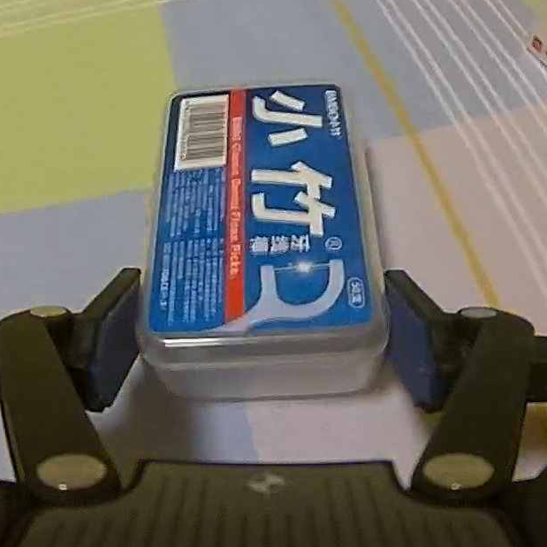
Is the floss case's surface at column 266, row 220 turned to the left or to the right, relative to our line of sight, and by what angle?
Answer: 2° to the left
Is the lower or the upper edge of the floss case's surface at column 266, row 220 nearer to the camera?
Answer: The lower edge
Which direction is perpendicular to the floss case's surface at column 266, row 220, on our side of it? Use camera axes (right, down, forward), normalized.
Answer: x=-0.03, y=-0.51, z=-0.86
